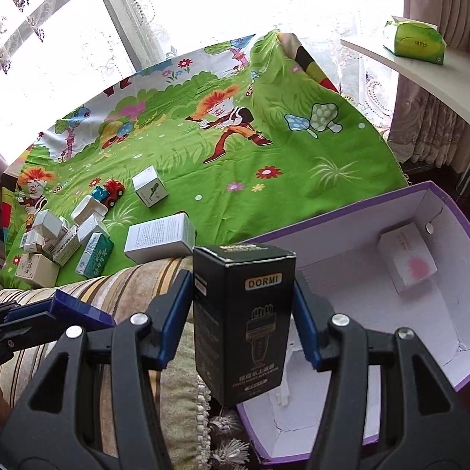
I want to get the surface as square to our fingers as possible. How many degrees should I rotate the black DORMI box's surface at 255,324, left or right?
turn it left by 29°
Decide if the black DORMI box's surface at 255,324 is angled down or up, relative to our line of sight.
down
